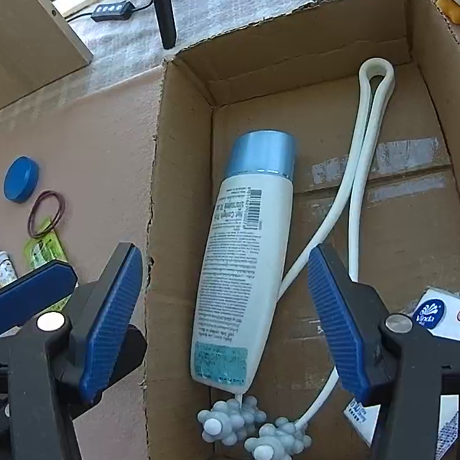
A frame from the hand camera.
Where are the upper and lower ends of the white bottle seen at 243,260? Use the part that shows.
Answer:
264,128 and 220,390
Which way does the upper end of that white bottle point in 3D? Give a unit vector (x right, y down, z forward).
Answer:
[0.17, -0.95, 0.25]
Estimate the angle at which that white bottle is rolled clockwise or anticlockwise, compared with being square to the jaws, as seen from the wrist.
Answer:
13 degrees clockwise.
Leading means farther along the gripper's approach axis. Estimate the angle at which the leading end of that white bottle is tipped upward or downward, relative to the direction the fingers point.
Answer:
49 degrees upward.
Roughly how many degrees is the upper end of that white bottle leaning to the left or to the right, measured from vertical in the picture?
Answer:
10 degrees to the right.
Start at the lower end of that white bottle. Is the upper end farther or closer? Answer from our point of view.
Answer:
Farther.
